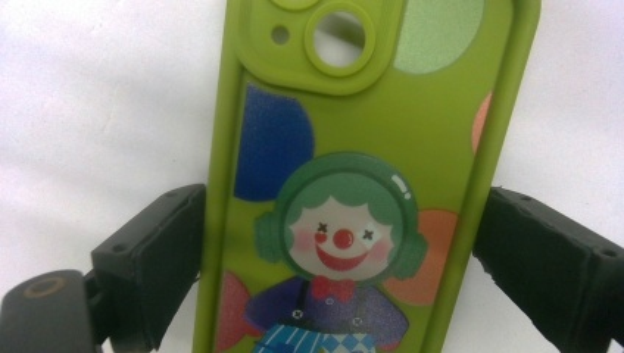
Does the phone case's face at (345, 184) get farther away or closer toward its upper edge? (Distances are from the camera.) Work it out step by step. Normal (right, down, forward): x=0.03, y=0.22, z=-0.98
Result: closer
